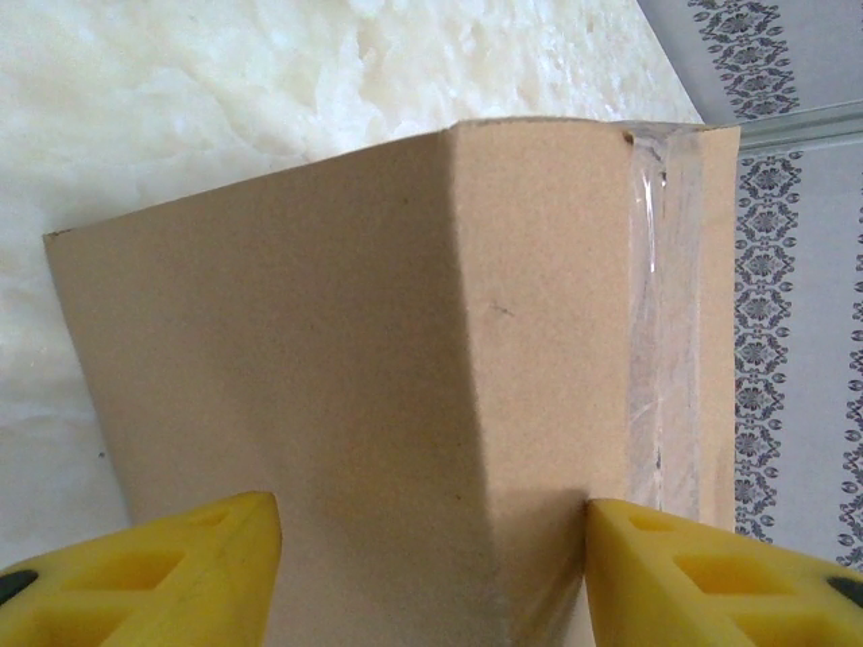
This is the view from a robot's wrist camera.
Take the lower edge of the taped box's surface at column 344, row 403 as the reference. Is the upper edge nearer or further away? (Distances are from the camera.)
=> nearer
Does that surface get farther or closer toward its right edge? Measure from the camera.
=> closer
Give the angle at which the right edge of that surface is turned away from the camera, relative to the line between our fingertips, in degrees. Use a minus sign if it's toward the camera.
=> -38
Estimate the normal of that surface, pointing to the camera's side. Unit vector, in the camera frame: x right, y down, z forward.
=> x=-0.61, y=0.28, z=-0.75
